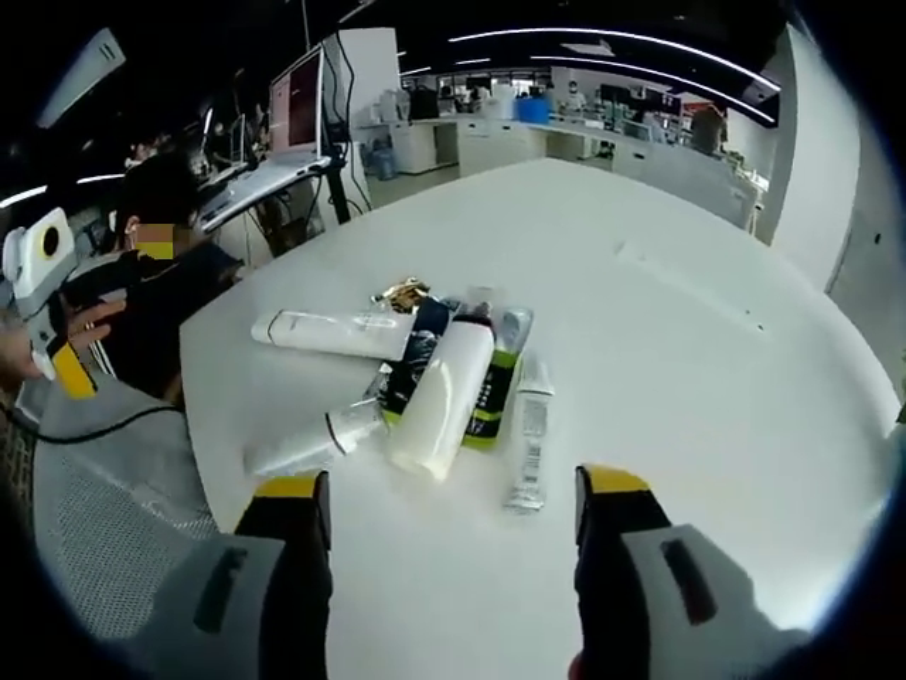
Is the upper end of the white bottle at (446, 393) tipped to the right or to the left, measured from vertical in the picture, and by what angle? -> Right by 20 degrees
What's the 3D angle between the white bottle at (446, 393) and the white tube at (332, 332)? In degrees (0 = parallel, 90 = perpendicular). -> 77 degrees
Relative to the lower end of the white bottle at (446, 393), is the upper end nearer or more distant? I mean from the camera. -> More distant
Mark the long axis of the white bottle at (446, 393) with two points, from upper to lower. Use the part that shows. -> (475, 312) and (416, 473)
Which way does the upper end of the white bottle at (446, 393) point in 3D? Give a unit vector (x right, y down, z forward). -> (0.29, -0.73, 0.62)
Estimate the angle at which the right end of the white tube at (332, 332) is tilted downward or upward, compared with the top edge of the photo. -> Down by 4 degrees
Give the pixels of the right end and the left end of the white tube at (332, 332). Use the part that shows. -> (413, 338) and (252, 327)
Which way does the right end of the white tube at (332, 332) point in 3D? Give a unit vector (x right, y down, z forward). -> (1.00, 0.06, -0.03)
